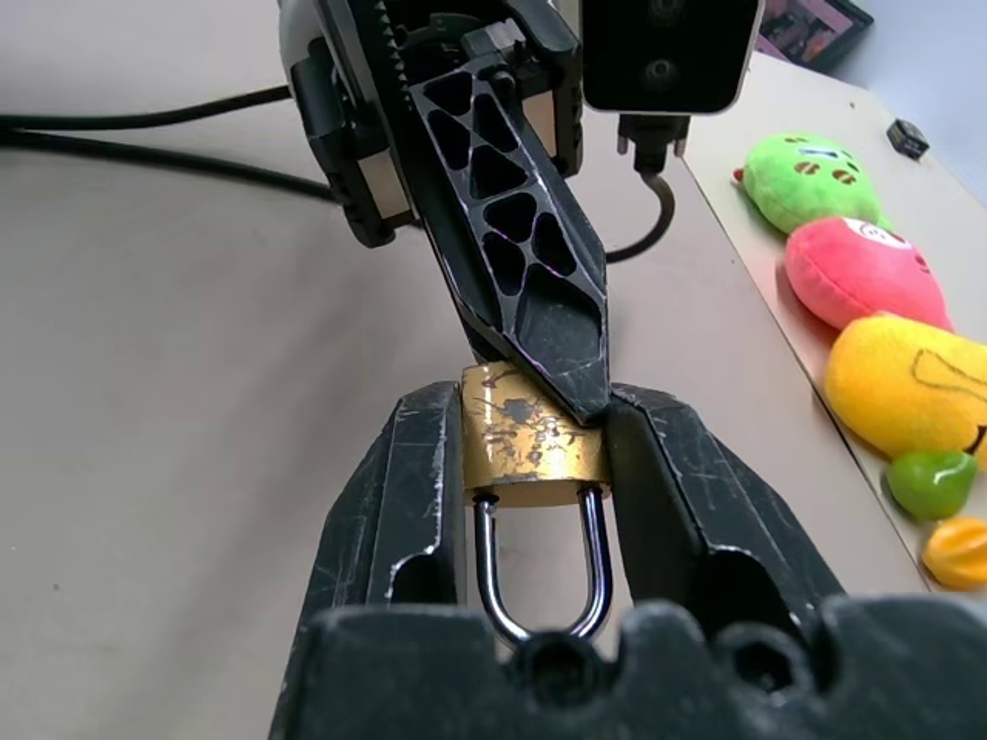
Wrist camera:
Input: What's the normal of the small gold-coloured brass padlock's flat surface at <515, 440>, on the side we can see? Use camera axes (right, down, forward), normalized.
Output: x=-0.07, y=-0.53, z=-0.85
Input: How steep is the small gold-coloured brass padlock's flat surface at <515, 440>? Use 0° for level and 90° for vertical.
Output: 25°.
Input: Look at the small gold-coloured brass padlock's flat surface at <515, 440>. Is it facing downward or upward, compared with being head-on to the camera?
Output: Upward.
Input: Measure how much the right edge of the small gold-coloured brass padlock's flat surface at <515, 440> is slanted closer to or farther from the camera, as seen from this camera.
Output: Closer to the camera by 2°.
